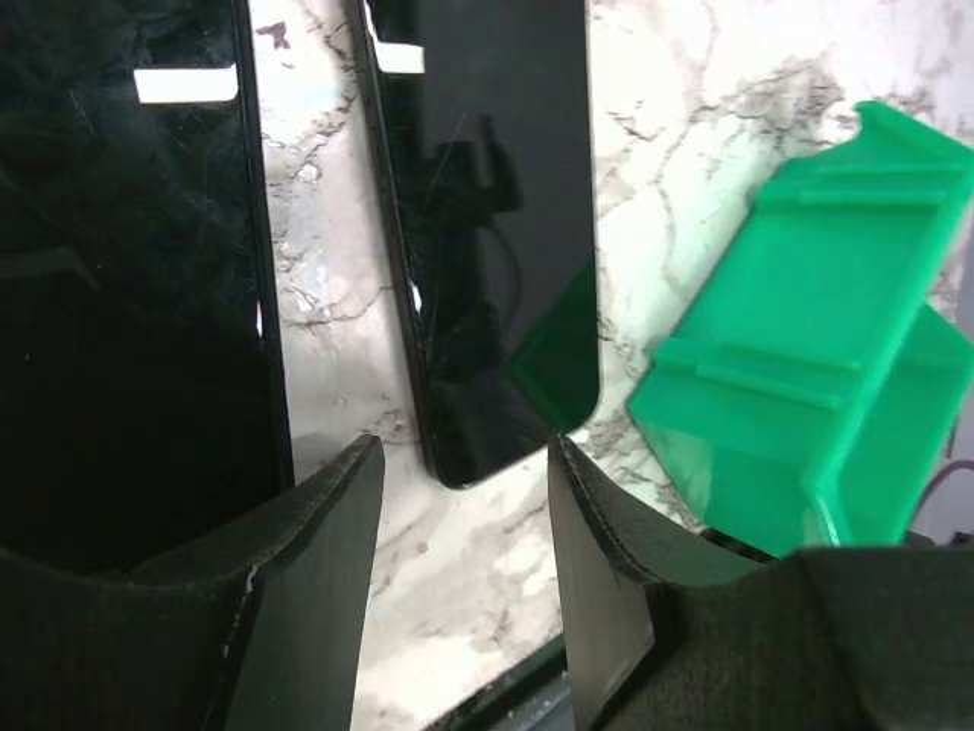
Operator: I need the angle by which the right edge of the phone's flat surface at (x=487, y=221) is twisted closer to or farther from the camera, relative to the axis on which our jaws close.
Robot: 40 degrees farther.
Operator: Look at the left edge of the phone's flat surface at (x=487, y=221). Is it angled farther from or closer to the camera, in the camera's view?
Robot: Closer.
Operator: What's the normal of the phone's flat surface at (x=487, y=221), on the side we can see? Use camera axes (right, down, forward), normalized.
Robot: (0.64, 0.22, -0.74)
